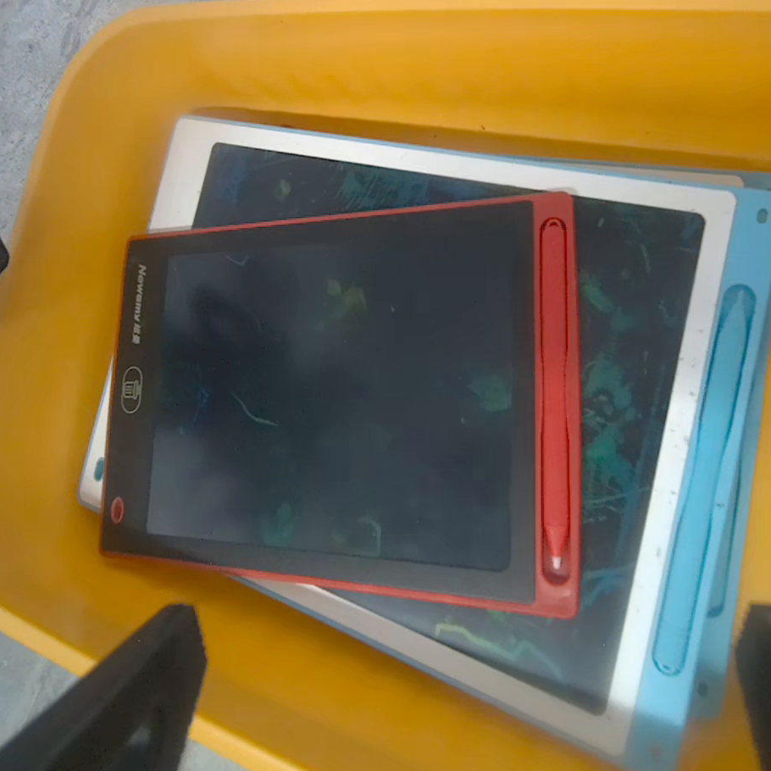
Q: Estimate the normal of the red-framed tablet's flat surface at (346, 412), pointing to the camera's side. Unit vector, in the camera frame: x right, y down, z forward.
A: x=-0.47, y=-0.01, z=-0.88
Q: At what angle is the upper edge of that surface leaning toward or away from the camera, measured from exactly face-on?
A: 2° toward the camera
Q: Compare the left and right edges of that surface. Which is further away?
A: the left edge
